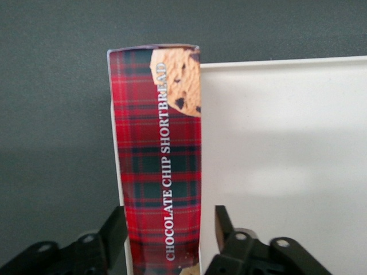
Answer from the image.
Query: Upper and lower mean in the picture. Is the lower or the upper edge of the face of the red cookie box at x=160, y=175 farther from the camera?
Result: Lower
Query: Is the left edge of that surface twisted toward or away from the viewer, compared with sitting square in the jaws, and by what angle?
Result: 2° away
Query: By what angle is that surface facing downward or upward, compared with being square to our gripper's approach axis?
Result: 1° down
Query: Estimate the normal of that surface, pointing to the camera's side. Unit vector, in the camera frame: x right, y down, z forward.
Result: x=-0.03, y=0.16, z=-0.99
